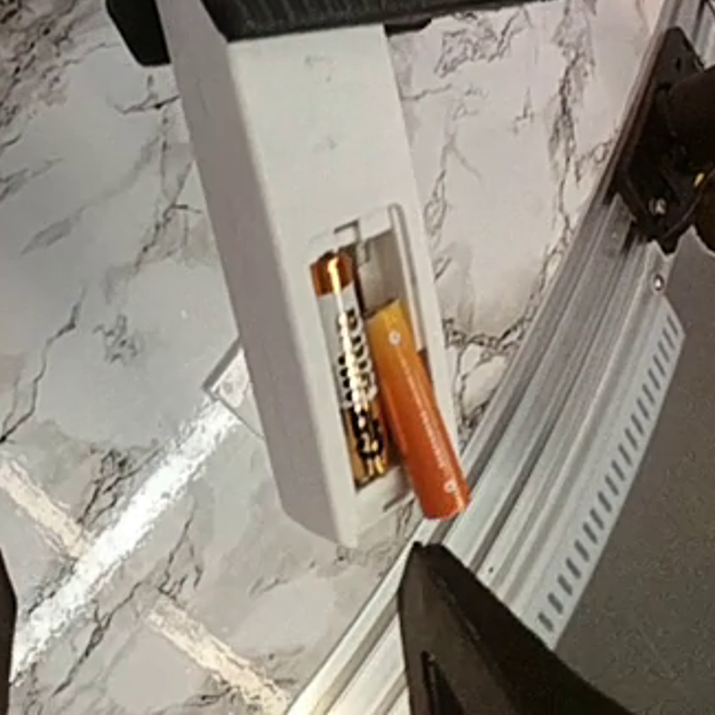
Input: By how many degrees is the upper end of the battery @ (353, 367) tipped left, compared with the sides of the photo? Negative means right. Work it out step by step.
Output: Ends: upper (329, 252); lower (374, 483)
Result: 11
